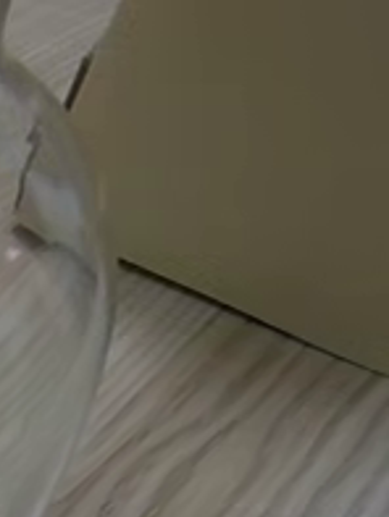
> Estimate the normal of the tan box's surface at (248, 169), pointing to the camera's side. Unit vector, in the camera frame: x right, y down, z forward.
[-0.30, 0.34, -0.89]
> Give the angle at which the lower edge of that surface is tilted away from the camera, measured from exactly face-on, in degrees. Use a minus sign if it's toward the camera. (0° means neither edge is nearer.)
17
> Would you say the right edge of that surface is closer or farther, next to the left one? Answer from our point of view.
closer
